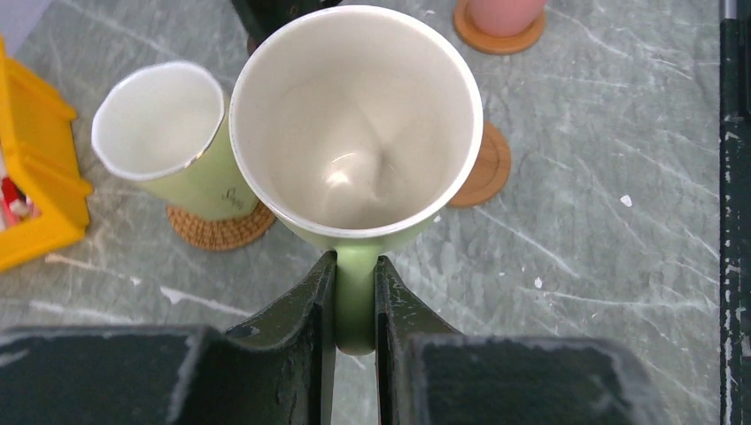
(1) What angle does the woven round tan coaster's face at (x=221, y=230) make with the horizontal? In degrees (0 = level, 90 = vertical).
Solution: 2°
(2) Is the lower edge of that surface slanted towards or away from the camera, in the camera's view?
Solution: towards
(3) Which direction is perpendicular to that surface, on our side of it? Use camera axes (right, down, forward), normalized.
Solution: (-0.05, -0.30, -0.95)
